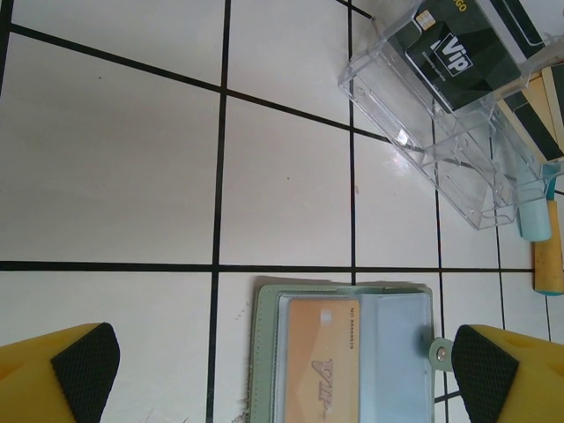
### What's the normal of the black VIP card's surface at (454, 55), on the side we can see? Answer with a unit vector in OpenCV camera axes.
(-0.25, 0.78, -0.58)

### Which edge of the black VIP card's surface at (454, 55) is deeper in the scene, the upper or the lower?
the lower edge

